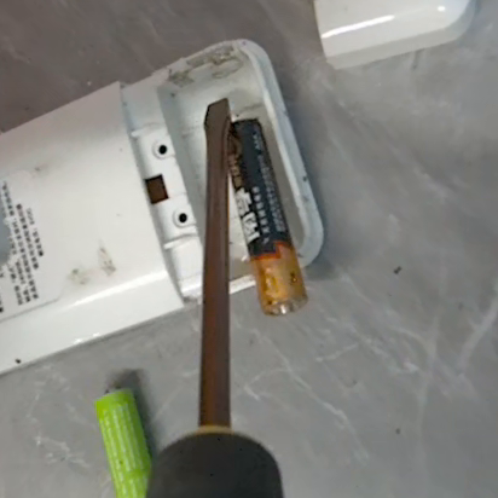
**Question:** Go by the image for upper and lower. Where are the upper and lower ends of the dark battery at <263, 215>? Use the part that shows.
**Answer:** <241, 118> and <286, 313>

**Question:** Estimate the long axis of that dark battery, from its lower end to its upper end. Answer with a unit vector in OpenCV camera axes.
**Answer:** x=-0.22, y=-0.92, z=0.33

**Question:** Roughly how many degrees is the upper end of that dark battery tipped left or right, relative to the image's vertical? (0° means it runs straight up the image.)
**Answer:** 13° left

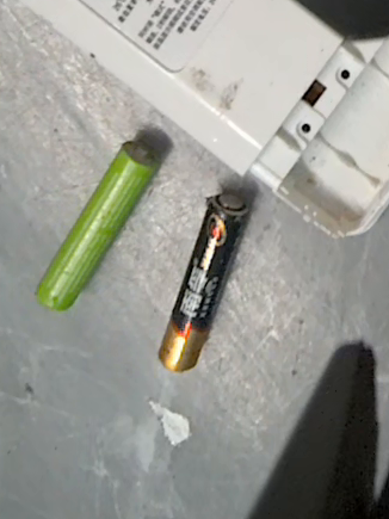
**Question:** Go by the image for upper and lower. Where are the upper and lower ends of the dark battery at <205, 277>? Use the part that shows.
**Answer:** <233, 192> and <174, 371>

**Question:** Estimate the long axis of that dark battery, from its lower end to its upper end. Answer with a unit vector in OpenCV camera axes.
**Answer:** x=0.26, y=-0.84, z=-0.47

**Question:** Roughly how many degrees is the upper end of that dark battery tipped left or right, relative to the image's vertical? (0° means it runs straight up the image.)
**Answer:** 18° right

